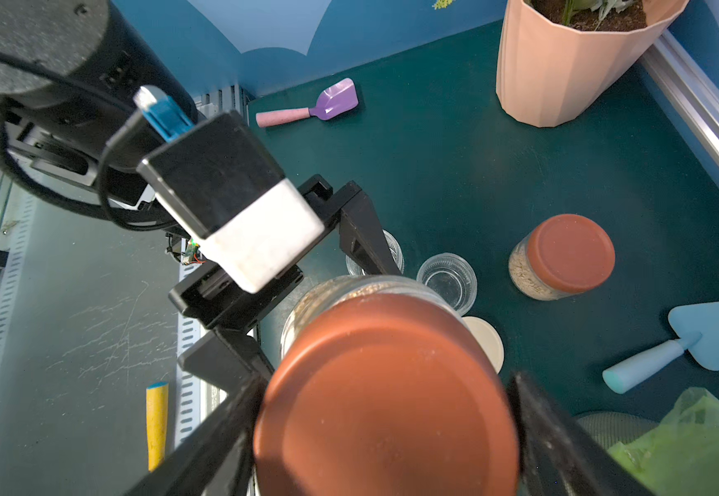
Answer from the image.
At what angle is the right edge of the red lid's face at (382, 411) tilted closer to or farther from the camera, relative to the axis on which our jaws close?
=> 3° closer to the camera
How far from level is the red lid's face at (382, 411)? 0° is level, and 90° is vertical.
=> 20°
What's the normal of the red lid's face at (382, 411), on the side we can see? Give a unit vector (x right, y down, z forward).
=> (-0.11, 0.05, -0.99)
